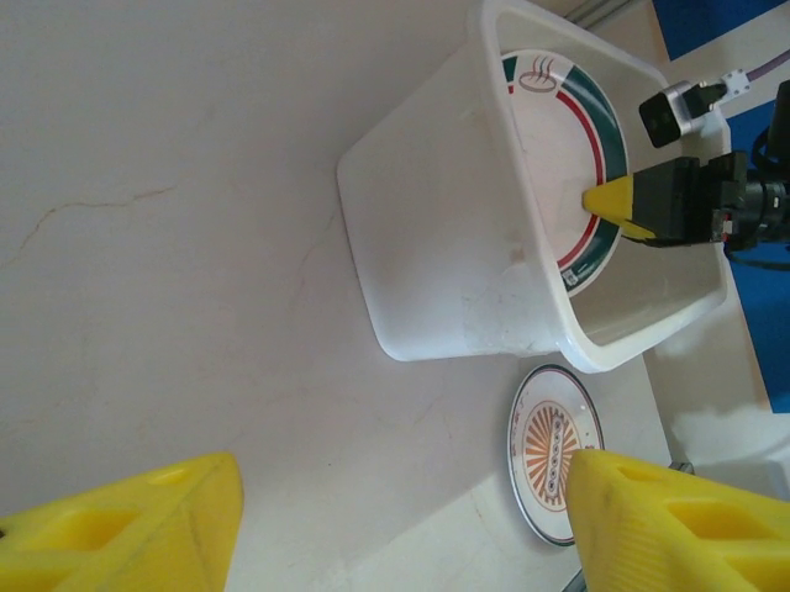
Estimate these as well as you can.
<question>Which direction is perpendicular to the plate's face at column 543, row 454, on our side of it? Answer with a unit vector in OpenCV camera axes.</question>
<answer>(0.64, -0.22, -0.73)</answer>
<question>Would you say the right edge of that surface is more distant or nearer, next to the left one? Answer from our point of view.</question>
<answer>More distant.</answer>
